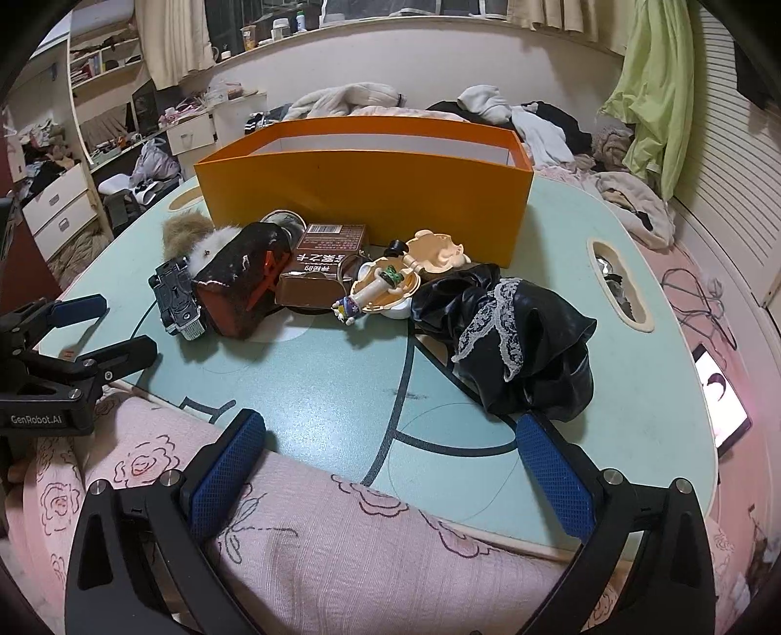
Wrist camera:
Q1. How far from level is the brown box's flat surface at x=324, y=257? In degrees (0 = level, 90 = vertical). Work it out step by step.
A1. Normal (right, down, forward): (0.02, -0.67, -0.74)
Up: (-0.02, -0.69, -0.72)
Result: 2°

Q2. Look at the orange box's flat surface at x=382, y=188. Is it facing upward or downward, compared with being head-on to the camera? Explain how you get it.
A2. Normal (right, down, forward): (-0.27, 0.72, -0.64)
Result: down

